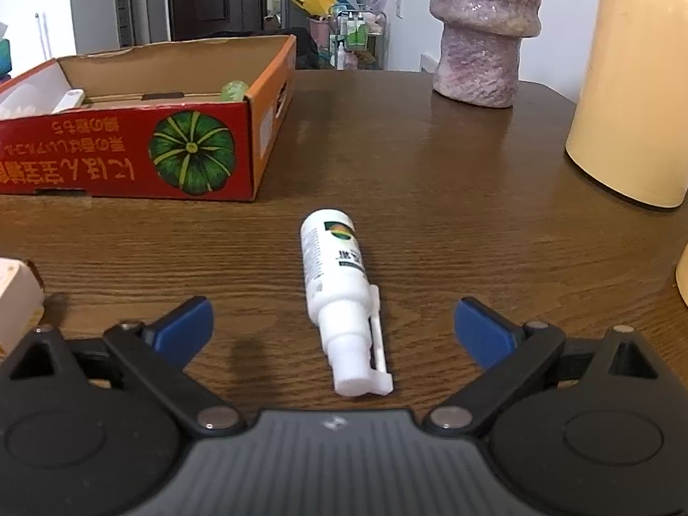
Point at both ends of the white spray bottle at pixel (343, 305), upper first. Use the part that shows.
(321, 209) and (366, 400)
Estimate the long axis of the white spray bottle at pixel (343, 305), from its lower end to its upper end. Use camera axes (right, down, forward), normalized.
x=-0.20, y=-0.77, z=0.60
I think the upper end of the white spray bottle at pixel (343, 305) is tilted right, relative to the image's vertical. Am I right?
no
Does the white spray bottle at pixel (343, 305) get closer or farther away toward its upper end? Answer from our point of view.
farther away
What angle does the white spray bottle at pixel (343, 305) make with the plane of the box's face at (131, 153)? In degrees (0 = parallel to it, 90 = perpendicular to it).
76°
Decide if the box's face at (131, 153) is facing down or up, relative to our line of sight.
down
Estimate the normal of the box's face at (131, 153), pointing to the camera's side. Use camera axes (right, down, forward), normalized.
x=0.00, y=0.70, z=-0.71
